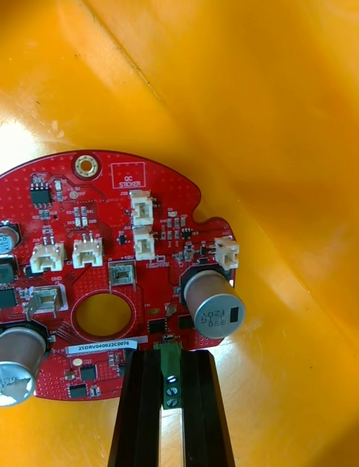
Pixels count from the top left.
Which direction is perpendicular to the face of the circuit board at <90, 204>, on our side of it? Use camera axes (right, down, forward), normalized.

x=0.24, y=0.31, z=-0.92

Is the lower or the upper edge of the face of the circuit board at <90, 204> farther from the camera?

the lower edge

